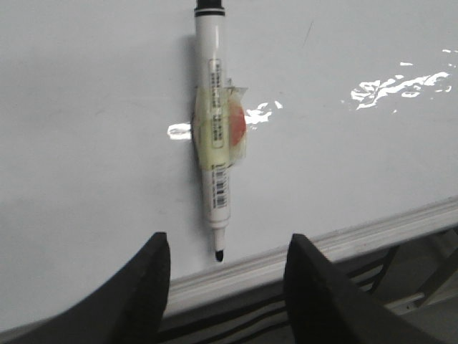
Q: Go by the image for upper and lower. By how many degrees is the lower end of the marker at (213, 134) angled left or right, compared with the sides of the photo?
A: right by 2 degrees
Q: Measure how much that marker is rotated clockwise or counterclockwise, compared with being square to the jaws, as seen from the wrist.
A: counterclockwise by 4 degrees
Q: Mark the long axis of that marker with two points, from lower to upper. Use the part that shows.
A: (218, 261) and (207, 0)
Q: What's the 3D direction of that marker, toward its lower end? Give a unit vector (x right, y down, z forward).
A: x=0.03, y=0.97, z=0.22
